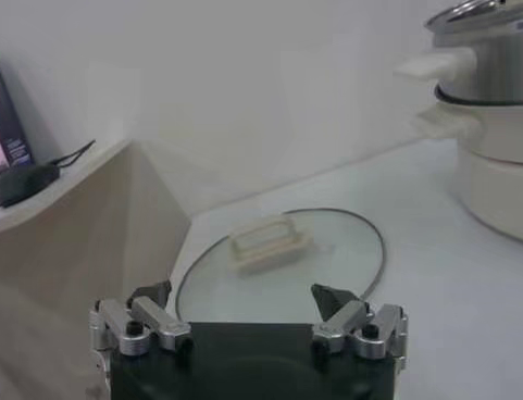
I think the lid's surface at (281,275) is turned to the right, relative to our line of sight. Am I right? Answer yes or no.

no

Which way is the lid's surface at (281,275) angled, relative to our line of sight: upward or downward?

up

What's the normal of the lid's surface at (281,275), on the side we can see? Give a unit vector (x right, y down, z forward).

[-0.34, -0.85, -0.40]

